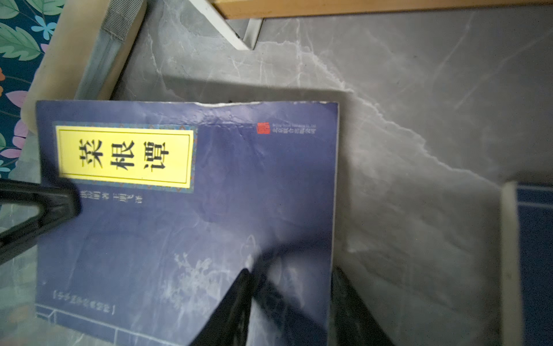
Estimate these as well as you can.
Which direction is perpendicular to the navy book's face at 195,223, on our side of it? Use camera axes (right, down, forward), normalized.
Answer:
(-0.25, -0.08, -0.96)
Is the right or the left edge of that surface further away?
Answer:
The left edge
